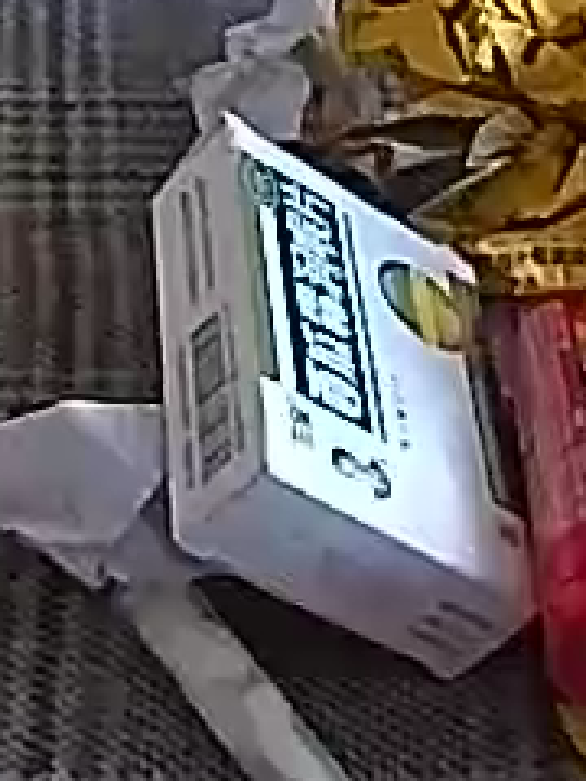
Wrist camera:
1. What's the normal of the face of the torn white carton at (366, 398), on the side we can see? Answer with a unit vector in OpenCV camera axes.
[0.65, -0.58, -0.49]
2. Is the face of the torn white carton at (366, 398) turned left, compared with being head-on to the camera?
No.
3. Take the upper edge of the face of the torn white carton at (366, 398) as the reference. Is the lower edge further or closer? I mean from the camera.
Closer.
